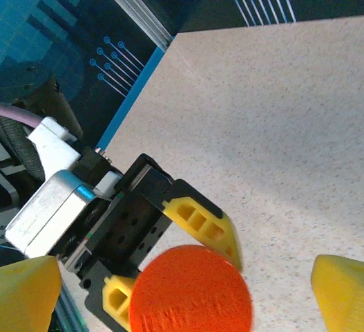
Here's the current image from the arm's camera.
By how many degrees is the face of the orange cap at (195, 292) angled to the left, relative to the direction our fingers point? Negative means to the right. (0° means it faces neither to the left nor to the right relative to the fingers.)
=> 2
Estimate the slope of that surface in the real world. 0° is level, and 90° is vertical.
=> 37°
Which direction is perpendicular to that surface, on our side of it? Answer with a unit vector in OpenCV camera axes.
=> [-0.03, -0.29, -0.96]
